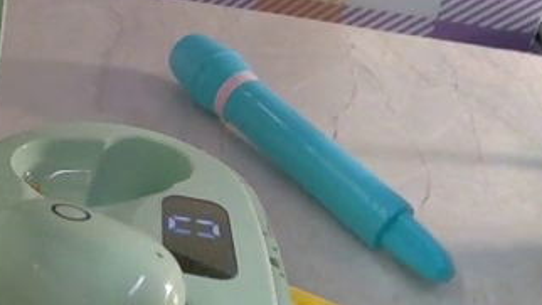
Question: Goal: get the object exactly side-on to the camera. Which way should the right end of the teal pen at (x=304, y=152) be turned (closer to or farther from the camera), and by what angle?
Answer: Turn it 29 degrees farther from the camera.

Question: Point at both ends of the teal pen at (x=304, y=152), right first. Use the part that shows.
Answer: (x=449, y=279) and (x=177, y=42)

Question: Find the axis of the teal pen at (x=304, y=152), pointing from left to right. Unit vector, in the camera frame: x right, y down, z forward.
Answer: x=0.64, y=0.59, z=-0.49

